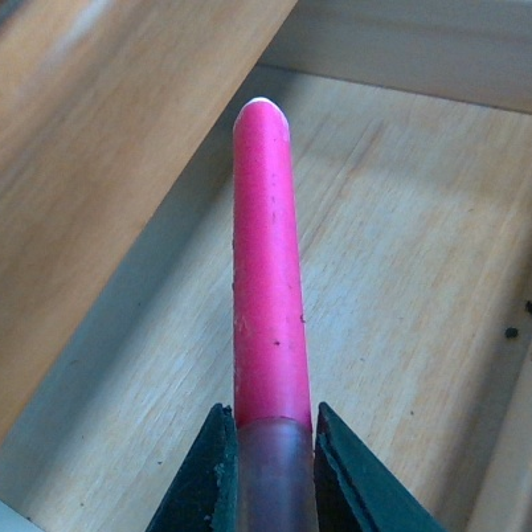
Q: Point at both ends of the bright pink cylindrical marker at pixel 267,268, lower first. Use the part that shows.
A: 272,428 and 262,98
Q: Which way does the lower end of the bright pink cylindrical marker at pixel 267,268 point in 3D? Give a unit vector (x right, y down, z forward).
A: x=0.03, y=0.79, z=-0.61
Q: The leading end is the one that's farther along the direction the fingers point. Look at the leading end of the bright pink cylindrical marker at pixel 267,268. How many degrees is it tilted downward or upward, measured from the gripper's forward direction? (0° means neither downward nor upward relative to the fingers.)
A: 29 degrees up
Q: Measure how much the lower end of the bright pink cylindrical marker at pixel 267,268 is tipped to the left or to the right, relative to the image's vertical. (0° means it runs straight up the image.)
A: 2 degrees right
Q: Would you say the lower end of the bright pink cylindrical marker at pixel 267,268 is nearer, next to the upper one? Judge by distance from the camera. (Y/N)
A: Y
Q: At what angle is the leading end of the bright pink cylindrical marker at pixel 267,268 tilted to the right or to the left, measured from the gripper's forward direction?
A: 1 degree right
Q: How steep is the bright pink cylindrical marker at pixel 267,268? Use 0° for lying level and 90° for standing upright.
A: 6 degrees
